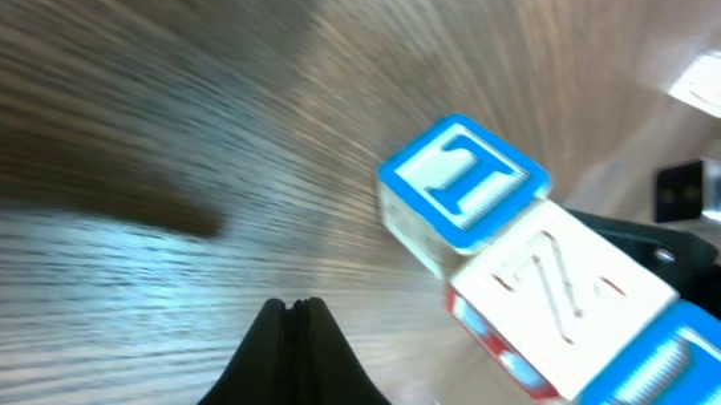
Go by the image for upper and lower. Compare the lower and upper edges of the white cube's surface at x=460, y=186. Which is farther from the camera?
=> the upper edge
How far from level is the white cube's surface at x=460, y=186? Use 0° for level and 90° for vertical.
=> 90 degrees
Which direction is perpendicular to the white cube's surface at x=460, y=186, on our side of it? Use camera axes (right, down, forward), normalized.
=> x=-0.14, y=-0.46, z=-0.88
